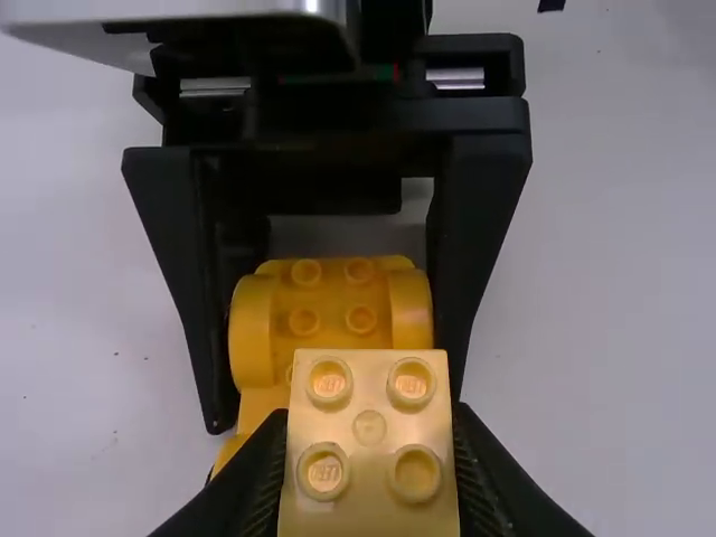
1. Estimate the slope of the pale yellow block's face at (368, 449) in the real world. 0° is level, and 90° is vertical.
4°
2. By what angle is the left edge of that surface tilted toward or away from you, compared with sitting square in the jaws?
2° away
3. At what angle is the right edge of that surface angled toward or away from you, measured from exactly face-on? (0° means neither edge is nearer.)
2° toward
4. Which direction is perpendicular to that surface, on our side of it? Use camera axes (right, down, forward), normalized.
(-0.06, -0.47, -0.88)
